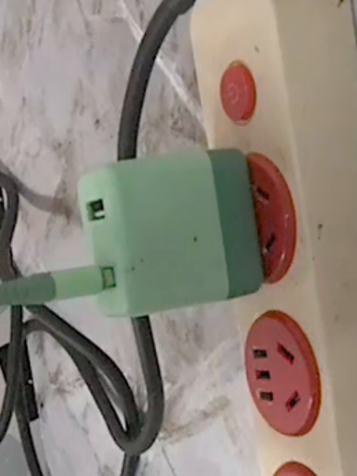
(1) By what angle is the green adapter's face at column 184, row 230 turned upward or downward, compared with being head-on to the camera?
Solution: up by 3°
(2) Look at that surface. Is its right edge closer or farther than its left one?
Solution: farther
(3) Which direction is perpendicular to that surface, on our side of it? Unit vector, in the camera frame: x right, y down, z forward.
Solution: [0.44, -0.04, -0.90]
